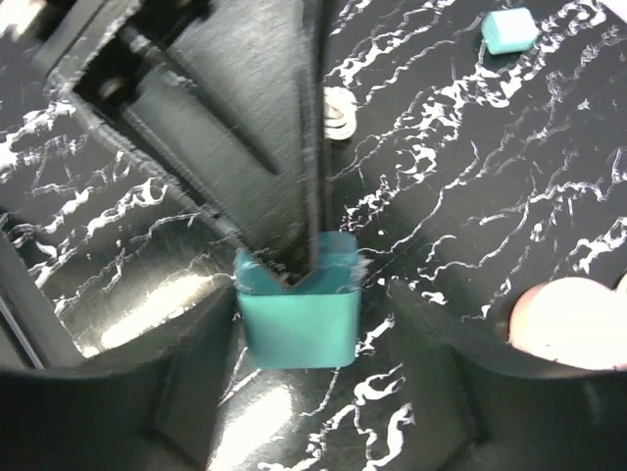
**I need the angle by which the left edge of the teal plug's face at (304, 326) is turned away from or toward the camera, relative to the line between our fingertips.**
0°

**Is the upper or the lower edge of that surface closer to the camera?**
the upper edge

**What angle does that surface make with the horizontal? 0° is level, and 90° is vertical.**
40°

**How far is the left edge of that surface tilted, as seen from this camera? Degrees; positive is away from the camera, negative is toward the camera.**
2

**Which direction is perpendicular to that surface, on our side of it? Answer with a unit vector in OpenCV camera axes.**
x=-0.01, y=0.41, z=-0.91

